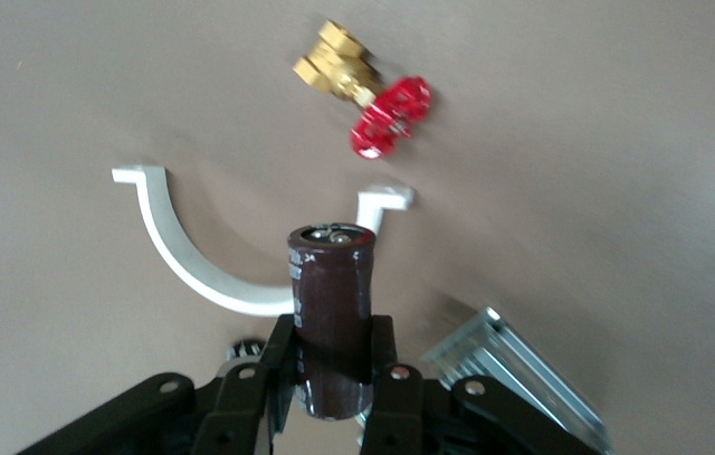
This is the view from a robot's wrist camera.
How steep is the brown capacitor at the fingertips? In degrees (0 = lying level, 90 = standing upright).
3°

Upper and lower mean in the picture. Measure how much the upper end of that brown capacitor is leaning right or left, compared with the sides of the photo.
left by 2°

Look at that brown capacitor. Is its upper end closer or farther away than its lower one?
closer

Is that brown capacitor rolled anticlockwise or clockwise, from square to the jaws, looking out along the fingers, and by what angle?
0°

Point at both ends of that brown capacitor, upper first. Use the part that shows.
(328, 224) and (334, 419)

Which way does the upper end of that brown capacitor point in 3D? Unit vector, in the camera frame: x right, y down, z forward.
(-0.02, -0.96, -0.27)

